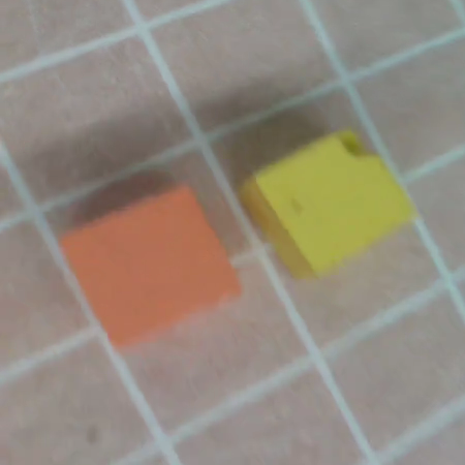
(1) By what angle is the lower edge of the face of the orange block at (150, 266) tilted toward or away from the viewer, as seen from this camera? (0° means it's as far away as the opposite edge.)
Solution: away by 3°
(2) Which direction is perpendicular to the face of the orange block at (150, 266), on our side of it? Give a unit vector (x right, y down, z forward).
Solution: x=0.02, y=0.03, z=-1.00
